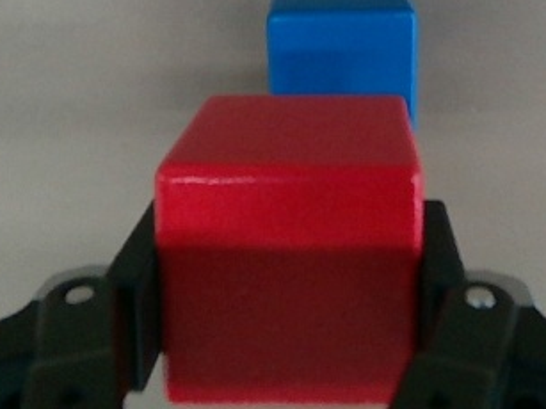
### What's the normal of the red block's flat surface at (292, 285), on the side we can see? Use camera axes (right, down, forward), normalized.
x=-0.10, y=0.34, z=-0.94

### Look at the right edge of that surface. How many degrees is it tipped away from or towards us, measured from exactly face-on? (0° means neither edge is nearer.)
Towards by 4 degrees.

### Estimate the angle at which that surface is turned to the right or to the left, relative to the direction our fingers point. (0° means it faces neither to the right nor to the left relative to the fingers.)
0 degrees.

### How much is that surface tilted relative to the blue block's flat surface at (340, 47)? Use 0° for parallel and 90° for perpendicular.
12 degrees.

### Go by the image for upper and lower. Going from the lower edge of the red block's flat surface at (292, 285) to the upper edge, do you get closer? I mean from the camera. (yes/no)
Yes.

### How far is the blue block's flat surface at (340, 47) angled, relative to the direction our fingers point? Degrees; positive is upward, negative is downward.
-8

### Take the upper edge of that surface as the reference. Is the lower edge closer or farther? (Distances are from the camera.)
Farther.

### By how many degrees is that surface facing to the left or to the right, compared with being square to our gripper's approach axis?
Right by 1 degree.

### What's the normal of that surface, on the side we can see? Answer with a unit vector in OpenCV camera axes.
x=-0.07, y=0.53, z=-0.85

